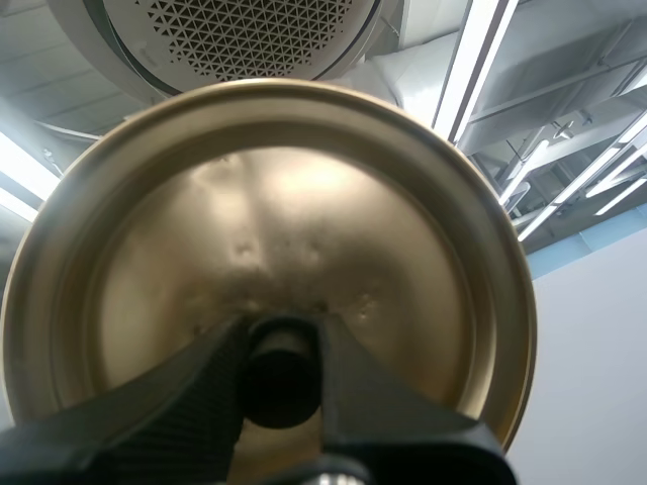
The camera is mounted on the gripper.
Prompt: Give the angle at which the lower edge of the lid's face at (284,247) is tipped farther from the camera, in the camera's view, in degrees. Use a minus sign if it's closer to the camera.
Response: 8

